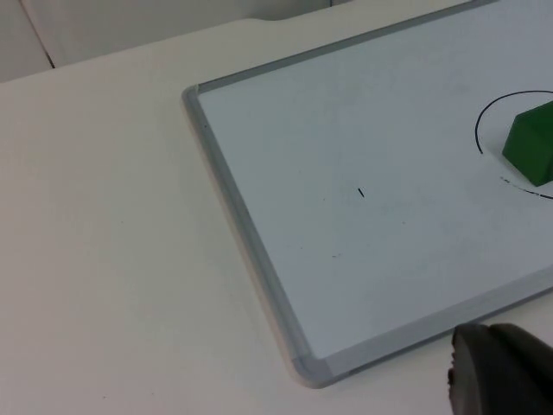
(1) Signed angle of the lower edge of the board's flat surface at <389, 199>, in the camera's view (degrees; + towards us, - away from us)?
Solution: 41
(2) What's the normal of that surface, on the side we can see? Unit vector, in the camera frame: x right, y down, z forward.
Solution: (-0.10, -0.65, -0.75)
